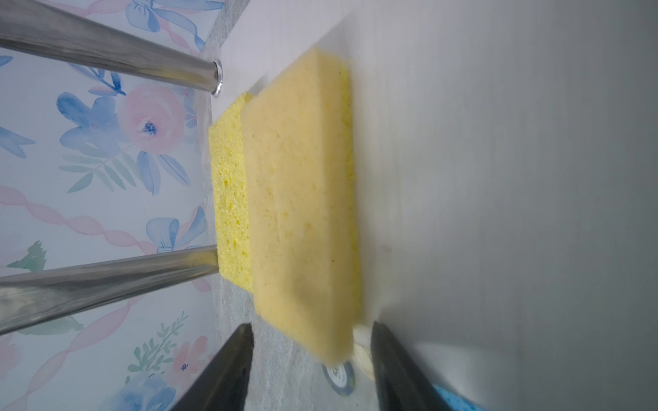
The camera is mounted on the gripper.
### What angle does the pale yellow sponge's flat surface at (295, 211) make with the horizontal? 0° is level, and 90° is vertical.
1°

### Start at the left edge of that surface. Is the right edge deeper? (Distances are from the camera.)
no

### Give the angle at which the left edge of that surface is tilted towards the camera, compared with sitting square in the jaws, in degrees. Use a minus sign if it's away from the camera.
-49

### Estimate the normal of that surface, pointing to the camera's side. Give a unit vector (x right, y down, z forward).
x=-0.69, y=0.07, z=-0.72

